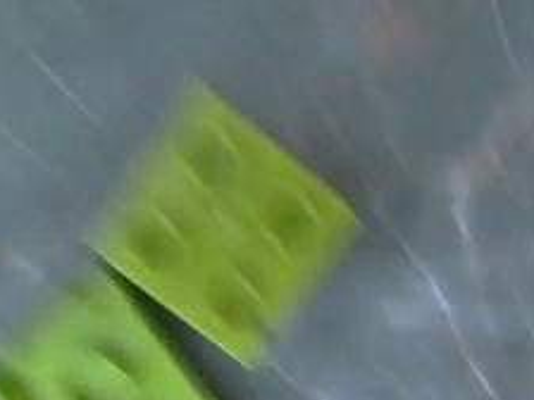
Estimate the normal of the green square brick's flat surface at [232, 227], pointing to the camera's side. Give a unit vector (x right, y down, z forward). x=-0.10, y=-0.03, z=-0.99
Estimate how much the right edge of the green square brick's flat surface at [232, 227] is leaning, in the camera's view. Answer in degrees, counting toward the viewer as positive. 8
